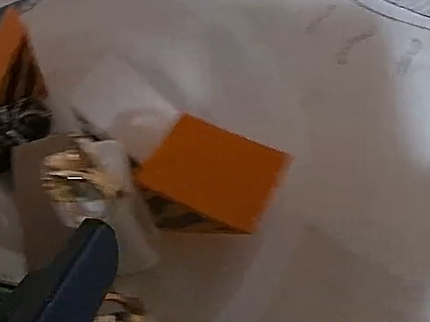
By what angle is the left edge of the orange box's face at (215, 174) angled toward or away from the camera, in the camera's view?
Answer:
11 degrees away from the camera
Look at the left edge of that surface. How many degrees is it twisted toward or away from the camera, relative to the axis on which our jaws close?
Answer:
3 degrees away from the camera
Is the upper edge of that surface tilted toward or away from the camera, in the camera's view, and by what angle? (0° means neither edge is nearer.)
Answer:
30 degrees away from the camera
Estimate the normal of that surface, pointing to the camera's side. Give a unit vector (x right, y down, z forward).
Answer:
[-0.16, -0.51, -0.84]
